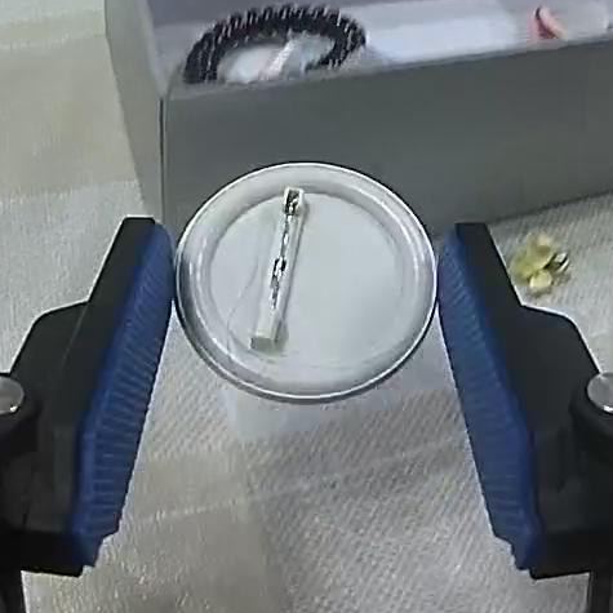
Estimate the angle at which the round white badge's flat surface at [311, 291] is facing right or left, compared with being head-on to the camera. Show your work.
Normal (right, down, forward): [0.05, -0.33, -0.94]
Result: Right by 3°
